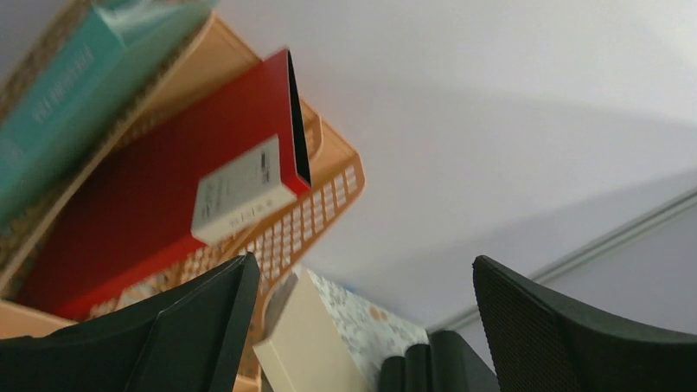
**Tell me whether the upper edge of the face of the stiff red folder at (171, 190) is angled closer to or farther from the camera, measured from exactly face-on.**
farther

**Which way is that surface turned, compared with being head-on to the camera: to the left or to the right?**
left

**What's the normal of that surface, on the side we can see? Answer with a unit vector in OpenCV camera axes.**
[-0.46, -0.58, -0.68]

